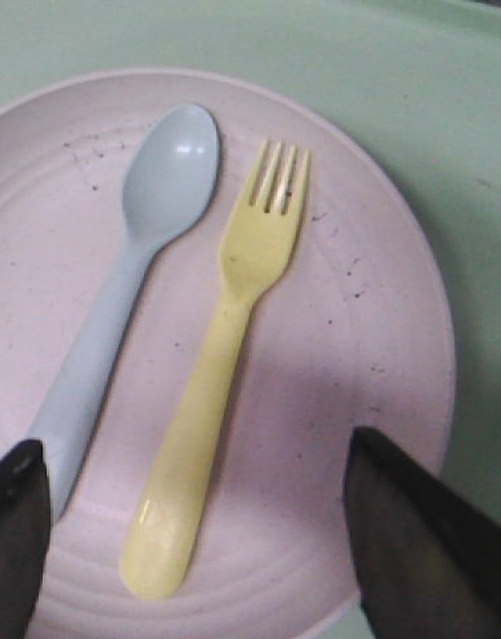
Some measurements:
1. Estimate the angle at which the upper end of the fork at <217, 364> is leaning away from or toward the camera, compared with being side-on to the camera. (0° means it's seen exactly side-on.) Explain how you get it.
Ends: upper <289, 144>; lower <140, 598>
Axis, lower to upper (right, down, forward): x=0.30, y=-0.94, z=0.18
Result: 6 degrees away.
